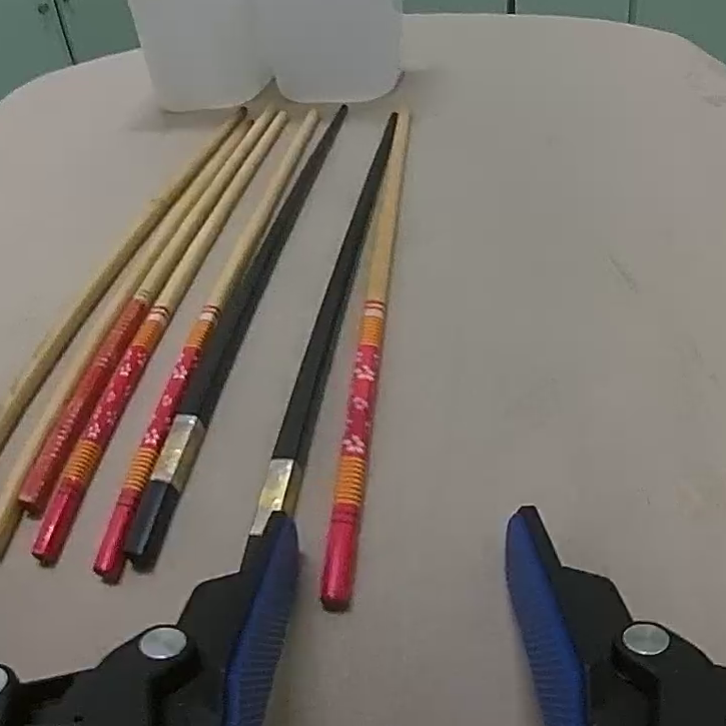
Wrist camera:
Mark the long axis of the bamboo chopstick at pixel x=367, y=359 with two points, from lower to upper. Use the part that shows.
x=333, y=610 and x=405, y=109
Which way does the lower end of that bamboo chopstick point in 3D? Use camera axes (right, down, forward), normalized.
(-0.11, 0.72, -0.69)
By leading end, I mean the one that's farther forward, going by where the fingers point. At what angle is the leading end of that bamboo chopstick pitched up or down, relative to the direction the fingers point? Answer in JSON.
{"direction": "up", "degrees": 31}
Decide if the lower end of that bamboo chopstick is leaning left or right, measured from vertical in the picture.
left
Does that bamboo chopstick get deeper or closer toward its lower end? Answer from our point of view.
closer
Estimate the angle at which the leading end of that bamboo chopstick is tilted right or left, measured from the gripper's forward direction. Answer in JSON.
{"direction": "right", "degrees": 4}
